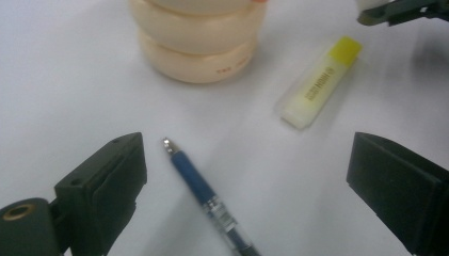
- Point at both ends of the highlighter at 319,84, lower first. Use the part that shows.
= 289,123 and 354,40
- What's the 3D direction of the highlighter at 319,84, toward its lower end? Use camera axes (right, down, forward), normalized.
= x=-0.62, y=0.65, z=-0.43
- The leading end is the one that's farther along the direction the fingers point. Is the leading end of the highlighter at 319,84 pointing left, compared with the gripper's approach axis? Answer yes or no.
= No.
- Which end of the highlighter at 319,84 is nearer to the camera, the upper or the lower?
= Lower.
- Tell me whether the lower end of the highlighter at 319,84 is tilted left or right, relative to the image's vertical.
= Left.
